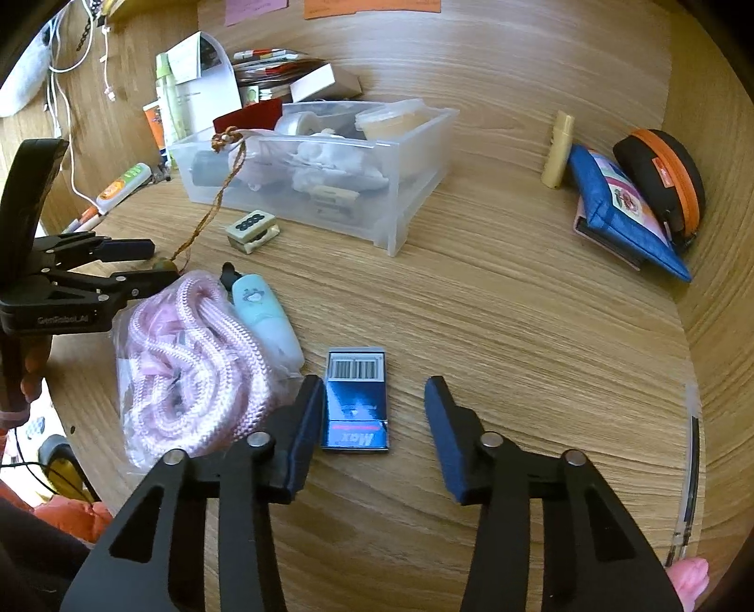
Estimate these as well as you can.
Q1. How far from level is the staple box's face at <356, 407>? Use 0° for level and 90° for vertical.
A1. 5 degrees

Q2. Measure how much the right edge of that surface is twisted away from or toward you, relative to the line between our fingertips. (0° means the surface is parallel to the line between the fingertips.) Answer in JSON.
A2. {"direction": "toward", "degrees": 1}

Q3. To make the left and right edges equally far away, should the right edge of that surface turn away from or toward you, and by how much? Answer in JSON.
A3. {"turn": "away", "degrees": 3}

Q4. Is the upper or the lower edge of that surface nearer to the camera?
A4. lower

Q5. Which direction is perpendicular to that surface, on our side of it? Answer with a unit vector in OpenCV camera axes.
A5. (0.00, -0.60, -0.80)

